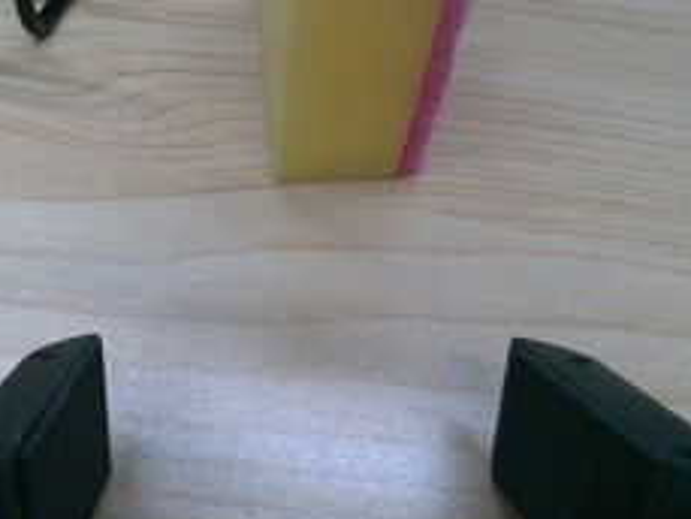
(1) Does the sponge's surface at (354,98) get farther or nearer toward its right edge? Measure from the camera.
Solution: Farther
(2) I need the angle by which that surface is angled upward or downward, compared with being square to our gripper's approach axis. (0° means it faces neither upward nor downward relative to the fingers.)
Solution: 43° down
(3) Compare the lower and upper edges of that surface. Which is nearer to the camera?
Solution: Upper
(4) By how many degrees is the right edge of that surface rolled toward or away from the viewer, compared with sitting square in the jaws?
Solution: 2° away
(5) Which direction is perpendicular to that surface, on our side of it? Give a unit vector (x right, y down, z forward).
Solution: [0.11, 0.79, -0.60]
